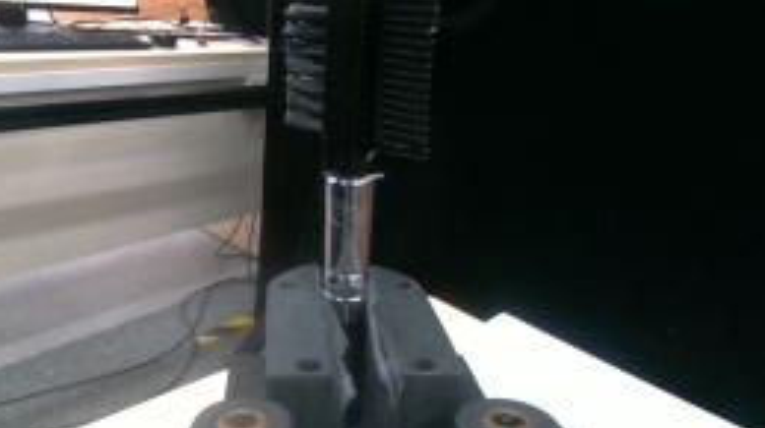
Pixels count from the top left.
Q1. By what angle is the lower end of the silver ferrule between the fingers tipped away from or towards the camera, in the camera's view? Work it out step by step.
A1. Ends: lower x=342, y=314; upper x=349, y=175
Axis, upper to lower (right, down, forward): [-0.06, 0.96, 0.28]
Result: Away by 19°.

